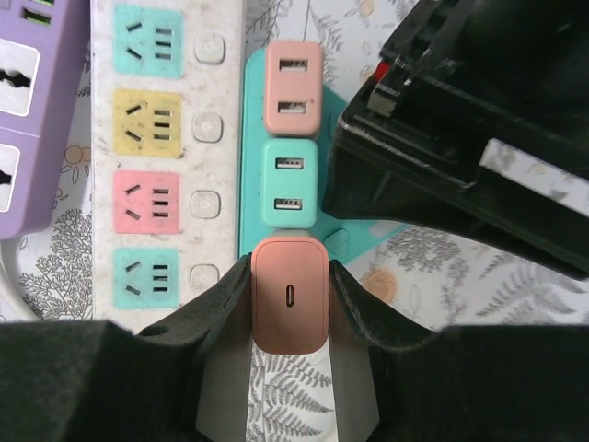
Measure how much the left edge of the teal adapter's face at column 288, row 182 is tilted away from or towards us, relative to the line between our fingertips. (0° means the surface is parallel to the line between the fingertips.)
0°

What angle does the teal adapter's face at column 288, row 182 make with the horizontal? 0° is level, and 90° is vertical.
11°

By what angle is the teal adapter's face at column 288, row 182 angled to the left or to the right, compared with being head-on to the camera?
to the left by 1°

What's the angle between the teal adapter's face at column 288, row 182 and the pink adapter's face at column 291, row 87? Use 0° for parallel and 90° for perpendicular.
4°

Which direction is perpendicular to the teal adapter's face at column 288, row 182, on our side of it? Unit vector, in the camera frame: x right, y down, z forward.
[0.00, 0.06, -1.00]

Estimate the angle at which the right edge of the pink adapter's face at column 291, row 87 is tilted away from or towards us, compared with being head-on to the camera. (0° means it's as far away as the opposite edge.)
away from us by 2°

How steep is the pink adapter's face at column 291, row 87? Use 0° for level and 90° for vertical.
9°

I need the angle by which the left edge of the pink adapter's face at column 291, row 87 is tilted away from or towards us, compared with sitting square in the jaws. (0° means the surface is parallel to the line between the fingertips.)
towards us by 3°

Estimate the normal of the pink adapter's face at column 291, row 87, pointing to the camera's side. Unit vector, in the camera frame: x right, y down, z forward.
[0.04, 0.11, -0.99]

